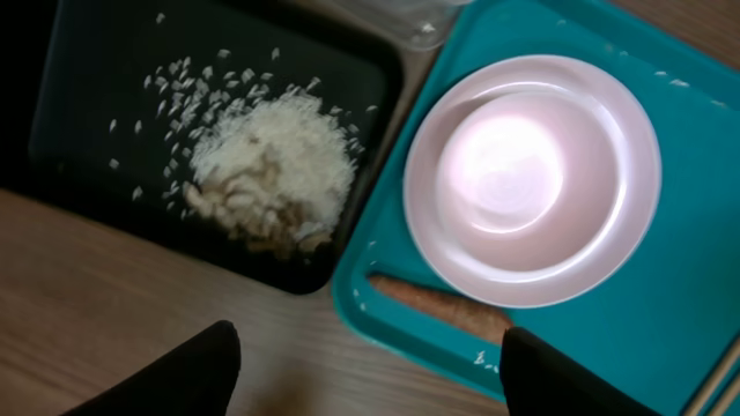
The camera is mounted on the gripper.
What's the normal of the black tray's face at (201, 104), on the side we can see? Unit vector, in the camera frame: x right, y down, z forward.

(-0.02, 0.16, -0.99)

